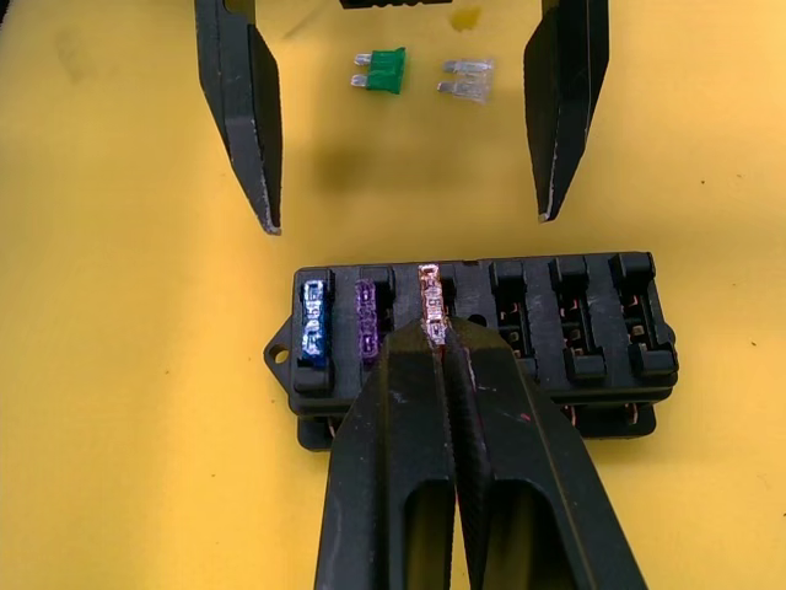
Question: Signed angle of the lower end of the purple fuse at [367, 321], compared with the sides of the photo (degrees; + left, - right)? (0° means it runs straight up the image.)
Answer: -4

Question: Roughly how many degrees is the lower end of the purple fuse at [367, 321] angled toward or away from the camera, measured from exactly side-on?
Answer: 17 degrees toward the camera

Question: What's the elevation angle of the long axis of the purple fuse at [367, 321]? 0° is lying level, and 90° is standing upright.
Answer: 1 degree

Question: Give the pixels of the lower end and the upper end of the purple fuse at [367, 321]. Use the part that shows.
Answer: [370, 364] and [364, 279]

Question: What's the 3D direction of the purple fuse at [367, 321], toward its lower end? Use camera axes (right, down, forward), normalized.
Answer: (0.09, 0.94, -0.33)

